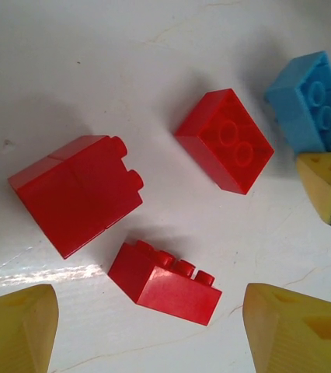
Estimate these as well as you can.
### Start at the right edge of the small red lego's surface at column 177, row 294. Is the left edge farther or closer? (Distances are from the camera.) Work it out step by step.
Normal (right, down, forward): (0.54, 0.15, -0.83)
Result: closer

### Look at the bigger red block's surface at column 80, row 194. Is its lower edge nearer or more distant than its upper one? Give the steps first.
Normal (right, down, forward): (0.53, 0.13, -0.84)
Result: more distant

